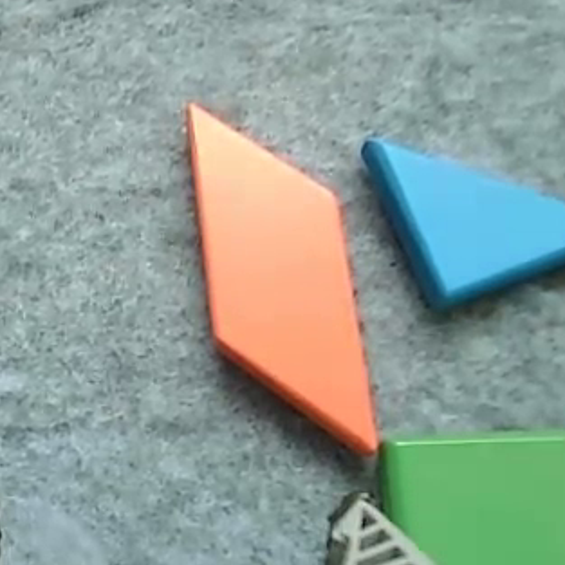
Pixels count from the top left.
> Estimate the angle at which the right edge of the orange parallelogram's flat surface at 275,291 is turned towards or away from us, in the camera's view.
Away by 6 degrees
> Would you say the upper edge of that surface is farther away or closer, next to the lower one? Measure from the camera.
Farther away
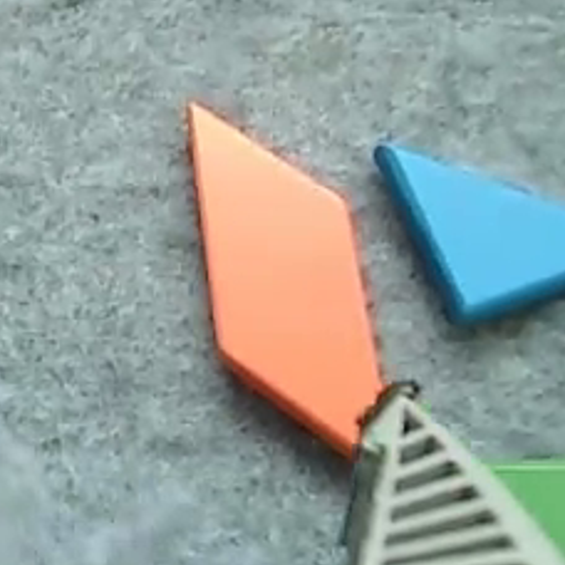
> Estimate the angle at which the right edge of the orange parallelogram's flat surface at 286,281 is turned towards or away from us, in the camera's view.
Away by 4 degrees
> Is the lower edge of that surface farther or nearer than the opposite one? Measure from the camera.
Nearer
